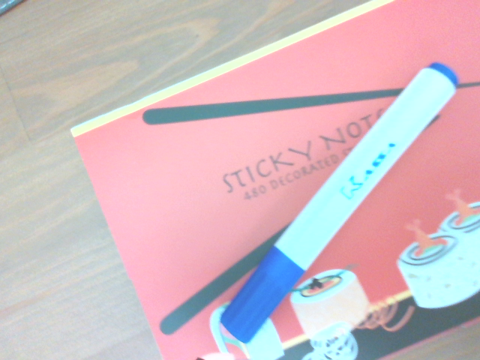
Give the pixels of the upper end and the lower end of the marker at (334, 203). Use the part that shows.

(448, 67) and (228, 331)

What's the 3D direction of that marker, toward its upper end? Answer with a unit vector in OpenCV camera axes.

(0.65, -0.76, 0.04)

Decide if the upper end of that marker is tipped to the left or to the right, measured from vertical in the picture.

Right.

